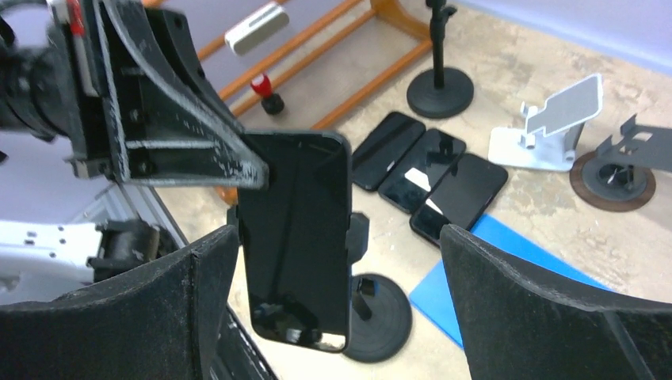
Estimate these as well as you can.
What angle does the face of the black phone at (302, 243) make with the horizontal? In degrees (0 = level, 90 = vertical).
42 deg
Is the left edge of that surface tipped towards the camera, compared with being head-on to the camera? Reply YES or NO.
NO
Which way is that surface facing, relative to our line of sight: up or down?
Down
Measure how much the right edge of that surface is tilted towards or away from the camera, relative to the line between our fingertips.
15 deg towards
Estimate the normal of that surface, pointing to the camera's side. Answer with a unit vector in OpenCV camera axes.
x=-0.27, y=0.23, z=-0.93
